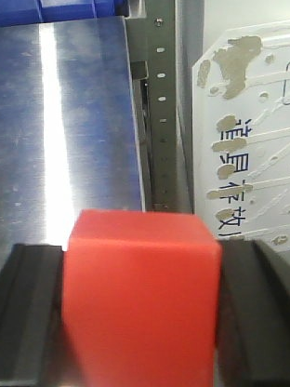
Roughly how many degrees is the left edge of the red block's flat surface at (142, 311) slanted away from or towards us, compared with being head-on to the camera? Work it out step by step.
Normal (right, down, forward): x=0.08, y=0.15, z=-0.99
Result: towards by 5°
